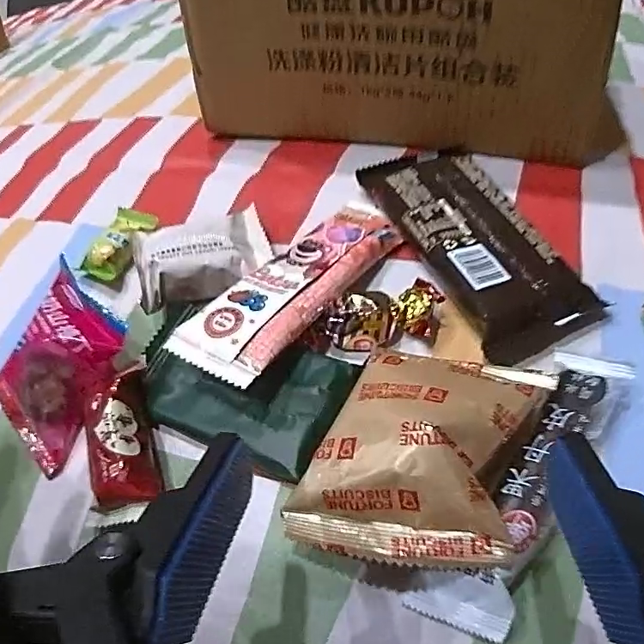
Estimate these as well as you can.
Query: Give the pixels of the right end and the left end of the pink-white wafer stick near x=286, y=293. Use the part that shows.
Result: x=382, y=211 and x=192, y=378
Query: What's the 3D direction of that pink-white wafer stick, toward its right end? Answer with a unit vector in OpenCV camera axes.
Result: x=0.56, y=-0.56, z=0.61
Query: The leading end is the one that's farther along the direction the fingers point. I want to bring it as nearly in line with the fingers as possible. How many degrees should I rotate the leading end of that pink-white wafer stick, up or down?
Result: turn it 22 degrees down
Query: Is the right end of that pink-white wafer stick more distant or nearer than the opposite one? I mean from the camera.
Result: more distant
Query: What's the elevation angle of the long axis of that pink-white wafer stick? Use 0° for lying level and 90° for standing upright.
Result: 11 degrees
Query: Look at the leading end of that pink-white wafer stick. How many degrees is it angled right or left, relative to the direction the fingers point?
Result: 29 degrees right
